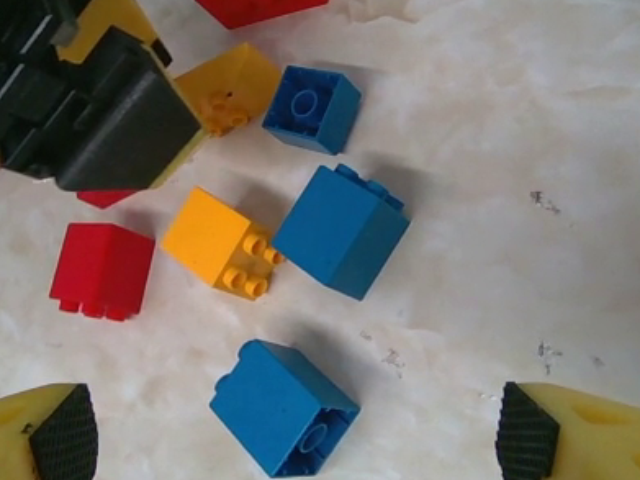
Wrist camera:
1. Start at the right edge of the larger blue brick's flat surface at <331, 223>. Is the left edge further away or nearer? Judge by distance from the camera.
further away
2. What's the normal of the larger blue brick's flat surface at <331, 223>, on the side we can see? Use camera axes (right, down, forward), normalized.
[-0.48, -0.26, -0.84]
